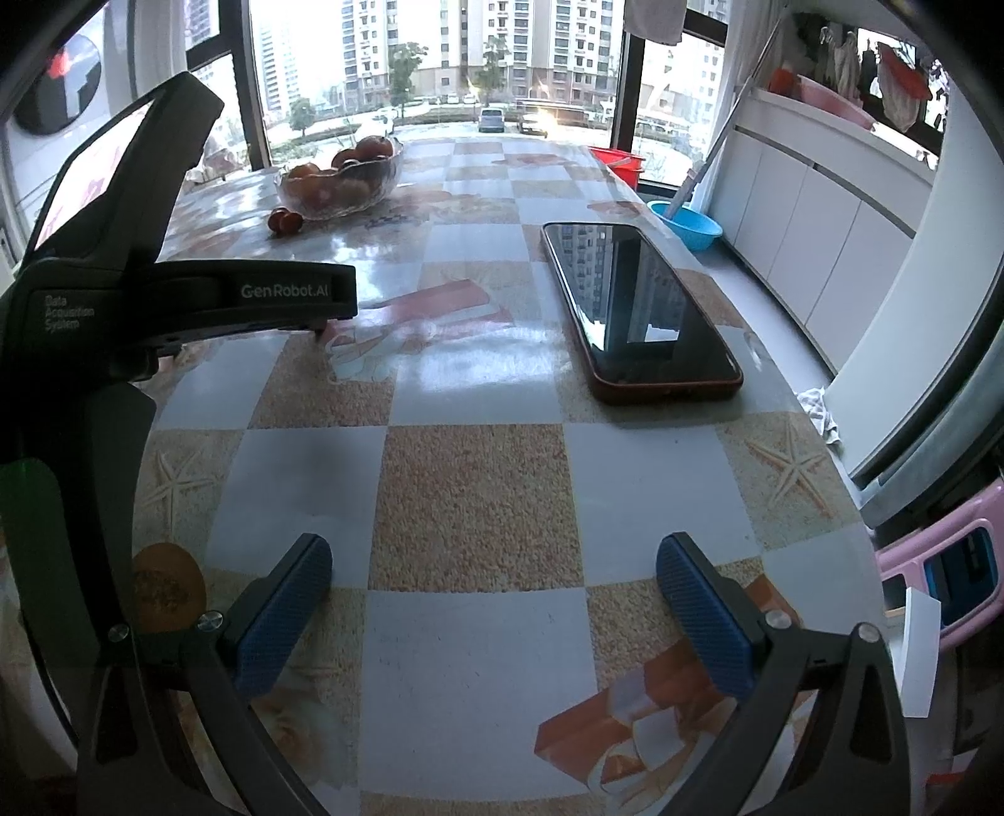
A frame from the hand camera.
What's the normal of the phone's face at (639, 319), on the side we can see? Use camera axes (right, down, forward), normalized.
[-0.04, -0.64, -0.77]

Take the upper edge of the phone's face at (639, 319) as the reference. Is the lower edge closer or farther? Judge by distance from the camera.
Closer

